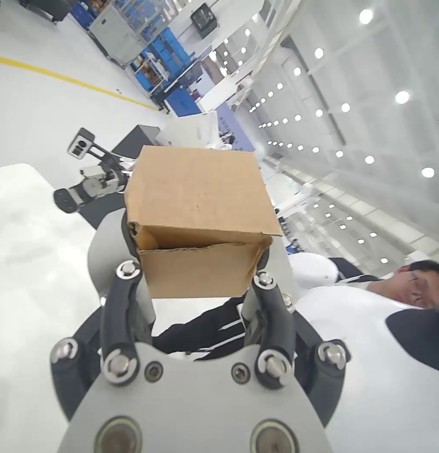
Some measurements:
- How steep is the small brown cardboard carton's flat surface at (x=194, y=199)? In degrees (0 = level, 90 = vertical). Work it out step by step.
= Normal (right, down, forward): (0.15, -0.62, -0.77)
Up: (0.80, -0.54, -0.26)
Result: 49°
